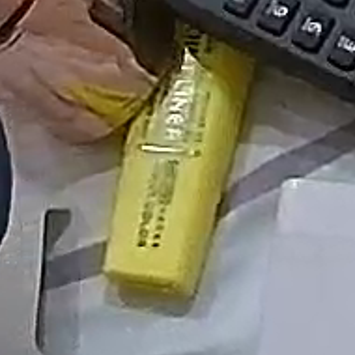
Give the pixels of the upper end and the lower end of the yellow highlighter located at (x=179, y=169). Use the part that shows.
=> (x=219, y=43) and (x=141, y=295)
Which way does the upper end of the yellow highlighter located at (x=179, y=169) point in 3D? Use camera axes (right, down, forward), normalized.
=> x=0.29, y=-0.90, z=0.34
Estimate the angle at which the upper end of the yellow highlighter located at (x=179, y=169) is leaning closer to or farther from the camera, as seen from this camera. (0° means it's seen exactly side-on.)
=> 20 degrees farther
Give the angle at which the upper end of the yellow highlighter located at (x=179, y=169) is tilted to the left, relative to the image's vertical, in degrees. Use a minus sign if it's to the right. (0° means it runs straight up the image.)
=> -17
